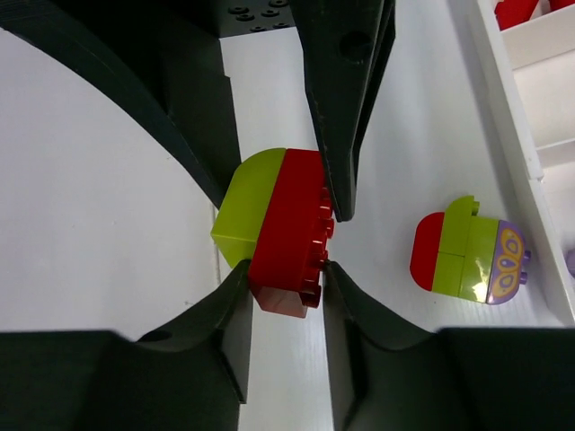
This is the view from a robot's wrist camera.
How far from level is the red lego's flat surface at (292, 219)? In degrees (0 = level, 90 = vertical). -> 29 degrees
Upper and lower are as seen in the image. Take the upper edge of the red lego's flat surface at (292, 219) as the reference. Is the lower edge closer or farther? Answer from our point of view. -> Closer
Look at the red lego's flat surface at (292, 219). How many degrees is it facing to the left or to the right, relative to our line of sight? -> 6 degrees left
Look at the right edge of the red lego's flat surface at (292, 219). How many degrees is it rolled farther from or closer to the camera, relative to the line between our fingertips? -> 5 degrees closer
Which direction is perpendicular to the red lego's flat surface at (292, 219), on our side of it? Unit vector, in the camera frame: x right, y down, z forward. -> (-0.10, -0.52, -0.85)
